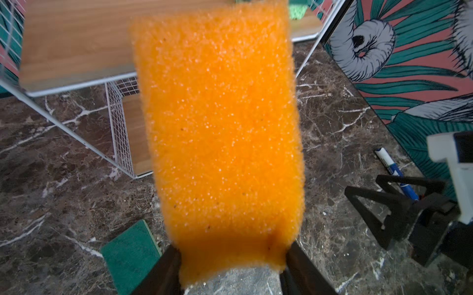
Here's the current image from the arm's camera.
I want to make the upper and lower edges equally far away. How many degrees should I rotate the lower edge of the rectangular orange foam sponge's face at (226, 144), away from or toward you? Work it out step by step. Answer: Normal (right, down, forward): (0.11, 0.10, -0.99)
Result: turn it toward me by 5 deg
